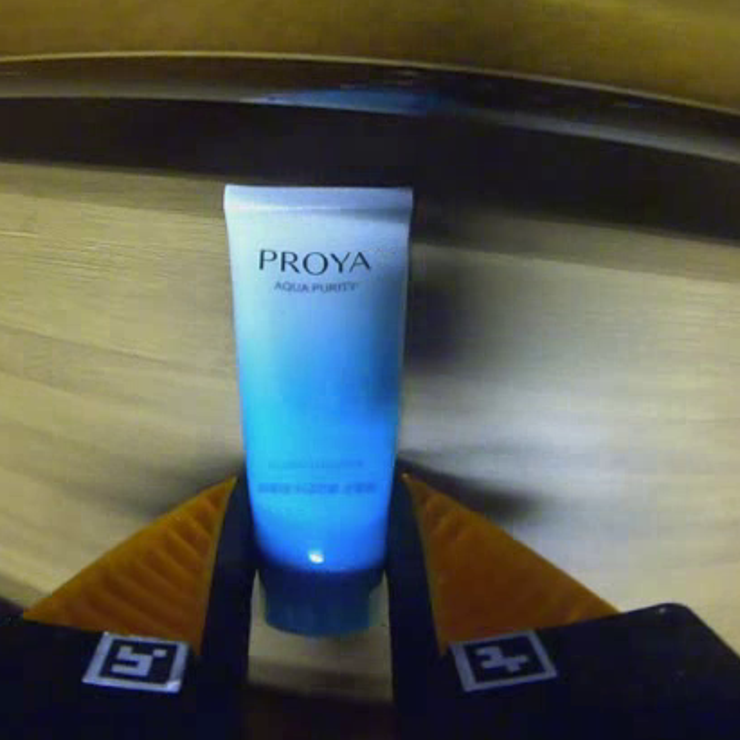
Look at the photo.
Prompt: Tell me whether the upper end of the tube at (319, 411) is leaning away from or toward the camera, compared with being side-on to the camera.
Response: toward

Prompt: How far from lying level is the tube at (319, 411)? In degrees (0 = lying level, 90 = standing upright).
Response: 19 degrees

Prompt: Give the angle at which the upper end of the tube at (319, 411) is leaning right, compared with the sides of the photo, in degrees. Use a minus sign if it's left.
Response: -1

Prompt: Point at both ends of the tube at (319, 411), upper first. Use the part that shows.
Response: (316, 184) and (323, 634)

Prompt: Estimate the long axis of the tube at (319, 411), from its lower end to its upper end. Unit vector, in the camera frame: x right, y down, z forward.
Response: [0.01, -0.94, -0.35]

